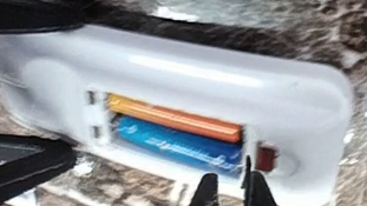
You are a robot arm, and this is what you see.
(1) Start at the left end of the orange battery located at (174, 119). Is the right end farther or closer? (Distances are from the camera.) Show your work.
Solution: Ends: right (242, 134); left (107, 101)
Axis, left to right (right, down, forward): [0.91, 0.20, -0.35]
Result: closer
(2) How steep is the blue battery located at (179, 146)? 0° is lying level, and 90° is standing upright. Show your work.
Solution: Ends: right (241, 163); left (117, 125)
Axis, left to right (right, down, forward): [0.91, 0.25, -0.34]
Up: [-0.38, 0.48, -0.79]
Result: 2 degrees
